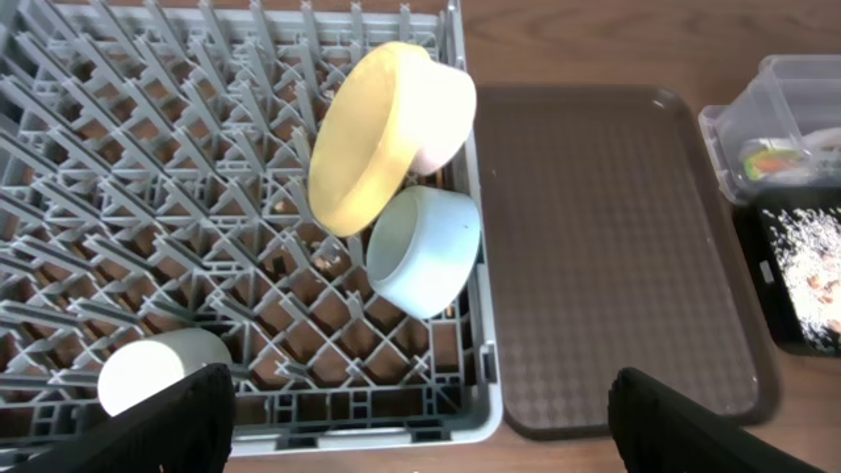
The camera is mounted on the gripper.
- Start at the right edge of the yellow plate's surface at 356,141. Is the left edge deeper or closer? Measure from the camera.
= Deeper
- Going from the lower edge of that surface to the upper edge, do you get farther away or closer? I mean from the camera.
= Farther away
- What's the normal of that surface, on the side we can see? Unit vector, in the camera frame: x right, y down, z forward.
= (-0.78, -0.27, -0.57)
